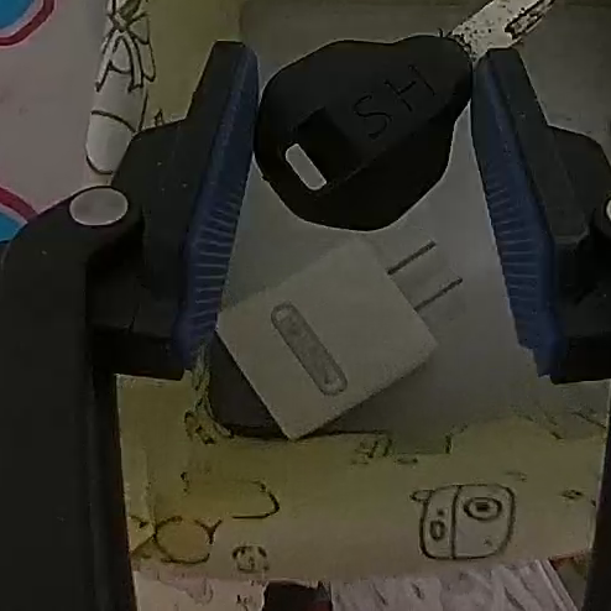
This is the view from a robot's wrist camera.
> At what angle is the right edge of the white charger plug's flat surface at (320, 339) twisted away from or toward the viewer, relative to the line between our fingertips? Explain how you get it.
Normal (right, down, forward): (-0.05, -0.03, -1.00)
Line between the fingertips: (1.00, 0.02, -0.05)
Result: 0°
